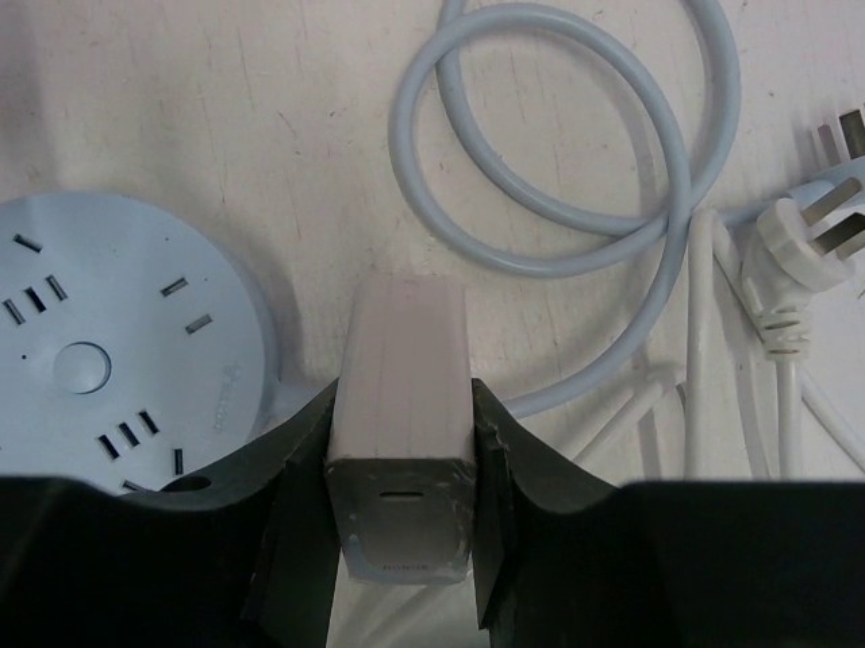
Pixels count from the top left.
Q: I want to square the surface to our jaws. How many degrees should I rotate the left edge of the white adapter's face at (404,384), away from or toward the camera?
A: Turn it toward the camera by 1°
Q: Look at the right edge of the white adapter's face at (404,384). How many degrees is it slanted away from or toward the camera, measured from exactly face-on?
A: Toward the camera by 4°
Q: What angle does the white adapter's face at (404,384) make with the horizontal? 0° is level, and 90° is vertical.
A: 46°
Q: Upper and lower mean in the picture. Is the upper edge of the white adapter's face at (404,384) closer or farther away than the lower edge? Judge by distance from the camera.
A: Farther away
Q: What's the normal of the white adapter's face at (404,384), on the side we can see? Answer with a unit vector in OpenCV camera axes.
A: x=-0.01, y=-0.72, z=-0.69
